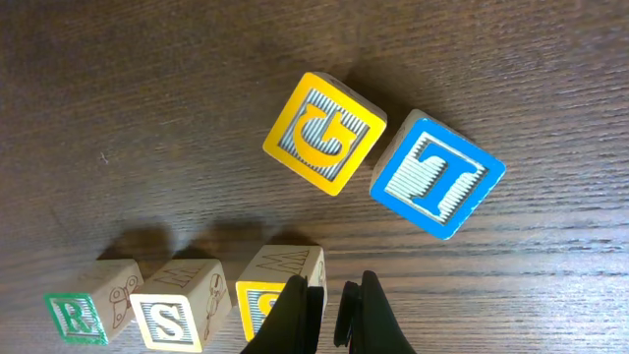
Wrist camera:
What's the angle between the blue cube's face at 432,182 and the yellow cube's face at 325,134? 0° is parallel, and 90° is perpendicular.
2 deg
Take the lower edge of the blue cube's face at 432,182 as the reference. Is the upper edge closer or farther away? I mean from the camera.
closer
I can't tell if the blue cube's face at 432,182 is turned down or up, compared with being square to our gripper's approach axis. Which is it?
up
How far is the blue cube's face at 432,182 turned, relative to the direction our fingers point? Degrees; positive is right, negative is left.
-13
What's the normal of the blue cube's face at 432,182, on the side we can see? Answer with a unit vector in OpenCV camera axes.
(-0.23, 0.26, -0.94)
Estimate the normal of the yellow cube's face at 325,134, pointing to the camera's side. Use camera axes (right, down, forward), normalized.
(-0.21, 0.28, -0.94)
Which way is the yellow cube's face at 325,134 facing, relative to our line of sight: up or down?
down
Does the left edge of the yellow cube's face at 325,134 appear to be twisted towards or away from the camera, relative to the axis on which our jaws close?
away
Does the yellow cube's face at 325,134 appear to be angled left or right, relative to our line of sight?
left
